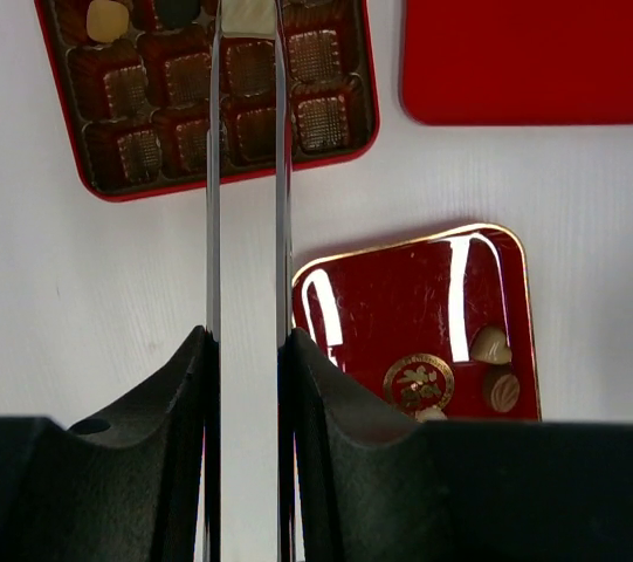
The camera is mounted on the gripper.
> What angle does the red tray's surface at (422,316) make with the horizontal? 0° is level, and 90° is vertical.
0 degrees
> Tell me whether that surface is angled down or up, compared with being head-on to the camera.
down
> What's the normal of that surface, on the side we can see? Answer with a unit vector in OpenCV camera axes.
x=0.06, y=0.23, z=-0.97
